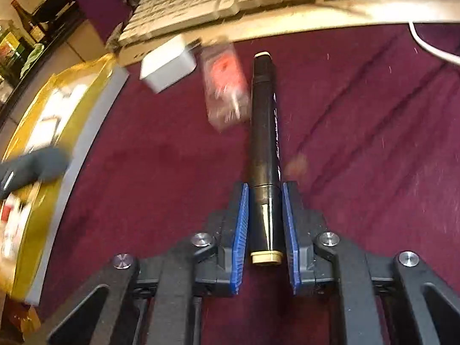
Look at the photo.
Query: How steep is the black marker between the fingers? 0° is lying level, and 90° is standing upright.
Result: 3°
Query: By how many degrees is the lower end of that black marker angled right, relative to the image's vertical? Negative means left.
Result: 1
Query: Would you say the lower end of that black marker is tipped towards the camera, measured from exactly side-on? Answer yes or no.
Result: yes
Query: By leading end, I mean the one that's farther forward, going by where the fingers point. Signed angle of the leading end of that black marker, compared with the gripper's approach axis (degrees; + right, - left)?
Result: -1
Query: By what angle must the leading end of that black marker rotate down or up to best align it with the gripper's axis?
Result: turn it 33° down
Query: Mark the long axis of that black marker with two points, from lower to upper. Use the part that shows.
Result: (265, 265) and (263, 52)
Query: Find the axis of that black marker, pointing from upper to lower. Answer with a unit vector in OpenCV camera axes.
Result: x=-0.07, y=0.85, z=-0.52
